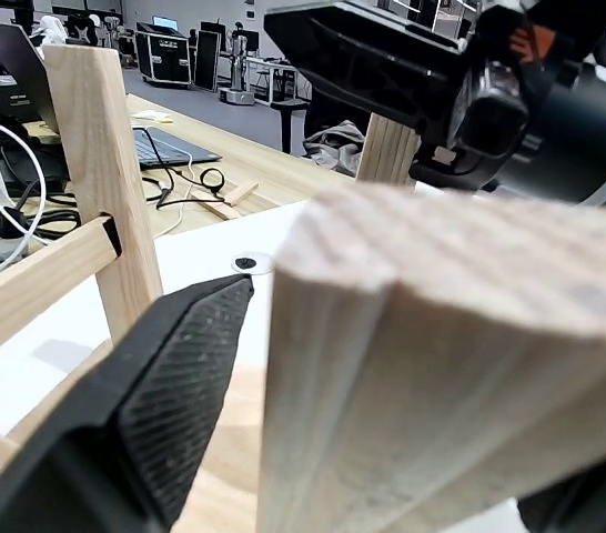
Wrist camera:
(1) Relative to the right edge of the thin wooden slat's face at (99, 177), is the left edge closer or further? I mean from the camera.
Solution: Further
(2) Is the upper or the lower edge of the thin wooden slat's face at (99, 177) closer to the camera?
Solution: Upper
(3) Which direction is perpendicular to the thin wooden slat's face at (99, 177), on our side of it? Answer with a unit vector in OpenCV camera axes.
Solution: (-0.30, 0.40, -0.86)
